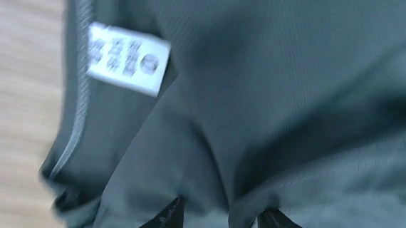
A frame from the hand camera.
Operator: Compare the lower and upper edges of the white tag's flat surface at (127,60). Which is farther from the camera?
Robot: lower
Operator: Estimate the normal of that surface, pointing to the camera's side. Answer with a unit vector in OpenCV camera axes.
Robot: [-0.06, 0.41, -0.91]
